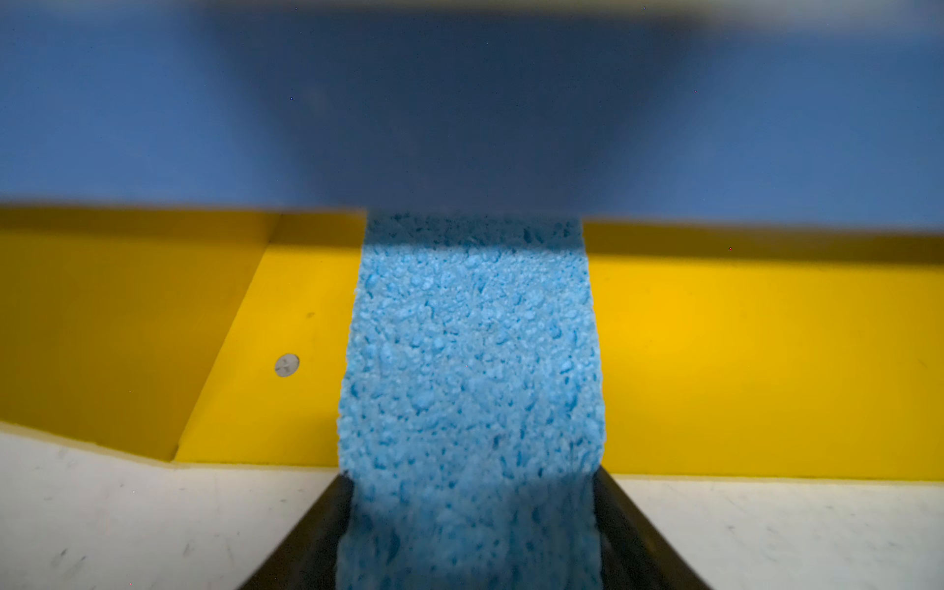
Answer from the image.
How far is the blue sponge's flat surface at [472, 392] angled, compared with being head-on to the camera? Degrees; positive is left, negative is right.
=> -4
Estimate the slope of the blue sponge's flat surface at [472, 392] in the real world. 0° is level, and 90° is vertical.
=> 10°
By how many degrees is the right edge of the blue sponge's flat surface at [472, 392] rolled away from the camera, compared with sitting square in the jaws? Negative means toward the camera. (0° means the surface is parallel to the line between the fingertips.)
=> 3
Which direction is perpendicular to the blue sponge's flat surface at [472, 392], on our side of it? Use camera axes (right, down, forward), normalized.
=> [0.07, -0.39, -0.92]
